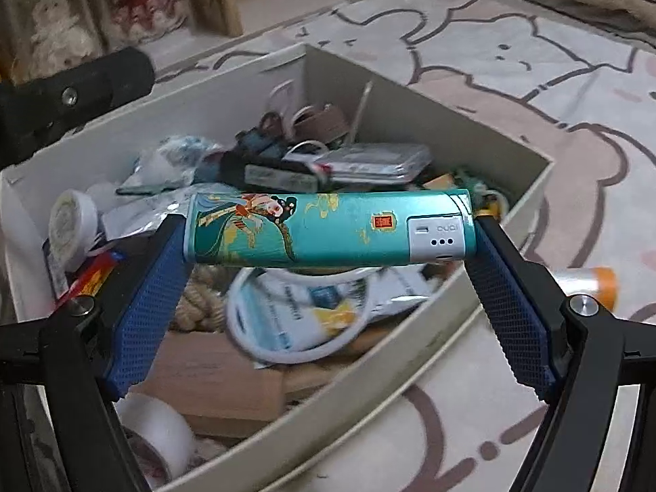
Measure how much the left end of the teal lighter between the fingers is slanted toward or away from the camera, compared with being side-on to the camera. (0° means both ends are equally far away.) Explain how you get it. Ends: left [185, 228]; right [474, 224]
Axis, right to left (right, down, forward): (-1.00, 0.02, 0.01)
Result: 0 deg.
